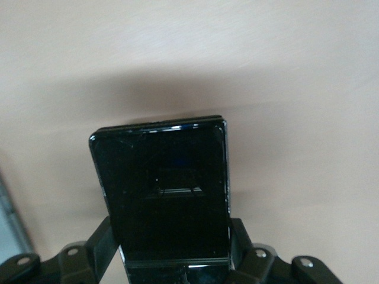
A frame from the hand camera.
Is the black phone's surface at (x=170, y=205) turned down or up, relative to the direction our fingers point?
down
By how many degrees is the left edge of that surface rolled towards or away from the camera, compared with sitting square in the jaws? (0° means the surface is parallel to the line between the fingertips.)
1 degree away
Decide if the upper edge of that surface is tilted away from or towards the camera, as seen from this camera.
towards
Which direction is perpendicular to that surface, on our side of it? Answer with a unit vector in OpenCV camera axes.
(-0.01, 0.31, -0.95)
